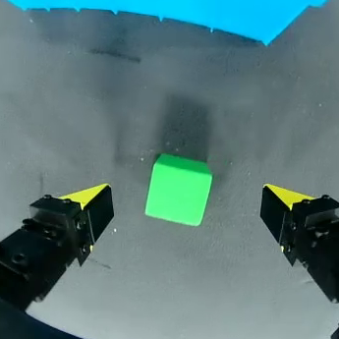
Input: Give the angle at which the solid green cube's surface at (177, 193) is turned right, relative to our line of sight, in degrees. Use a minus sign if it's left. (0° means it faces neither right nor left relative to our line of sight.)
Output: -5
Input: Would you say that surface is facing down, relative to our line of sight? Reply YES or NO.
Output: YES
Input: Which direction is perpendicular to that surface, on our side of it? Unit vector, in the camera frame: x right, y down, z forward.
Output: (-0.12, 0.23, -0.97)
